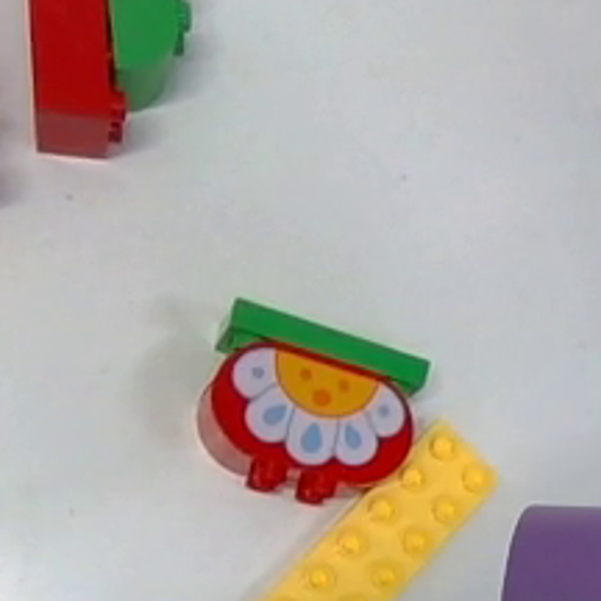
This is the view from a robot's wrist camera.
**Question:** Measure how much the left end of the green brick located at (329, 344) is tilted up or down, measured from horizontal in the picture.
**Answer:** Up by 17°

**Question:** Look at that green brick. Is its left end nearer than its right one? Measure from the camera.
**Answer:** Yes

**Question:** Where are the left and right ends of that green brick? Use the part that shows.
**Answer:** (225, 311) and (428, 374)

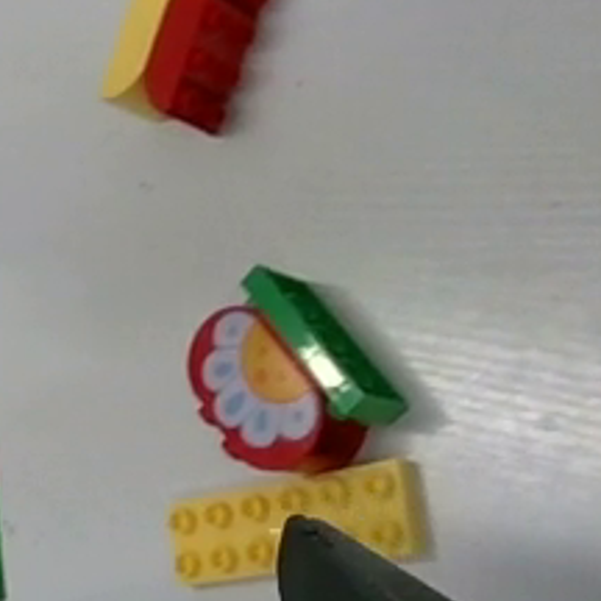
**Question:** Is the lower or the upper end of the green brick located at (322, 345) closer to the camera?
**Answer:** Lower

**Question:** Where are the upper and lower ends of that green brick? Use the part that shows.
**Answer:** (257, 266) and (388, 425)

